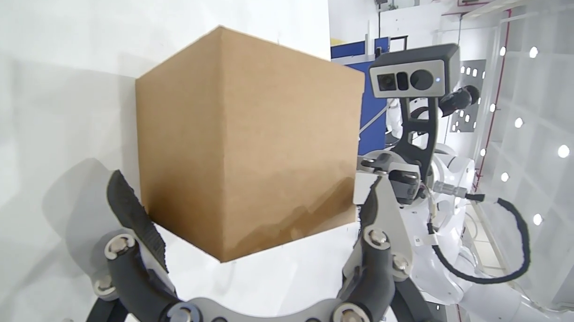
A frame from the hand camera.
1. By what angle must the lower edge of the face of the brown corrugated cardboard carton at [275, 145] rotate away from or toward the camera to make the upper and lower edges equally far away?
Turn it 6° toward the camera.
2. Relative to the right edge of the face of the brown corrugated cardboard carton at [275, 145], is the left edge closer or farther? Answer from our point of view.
Closer.
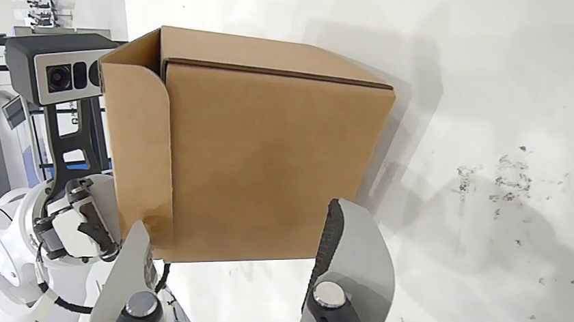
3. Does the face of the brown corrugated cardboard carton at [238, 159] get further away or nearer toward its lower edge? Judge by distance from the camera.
Further away.
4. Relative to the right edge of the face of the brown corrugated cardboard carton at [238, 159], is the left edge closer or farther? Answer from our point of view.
Closer.
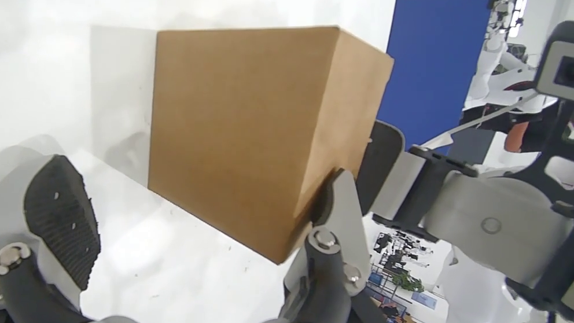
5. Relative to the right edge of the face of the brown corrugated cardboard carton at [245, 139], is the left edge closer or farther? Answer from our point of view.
Farther.
